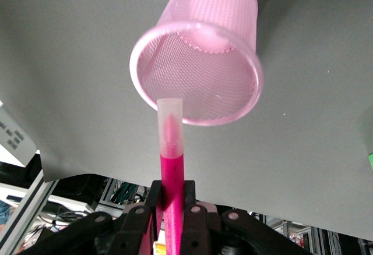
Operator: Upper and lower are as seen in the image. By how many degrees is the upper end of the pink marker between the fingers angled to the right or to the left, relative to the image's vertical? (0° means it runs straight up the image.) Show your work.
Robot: Ends: upper (170, 98); lower (175, 254)
Result: left by 2°
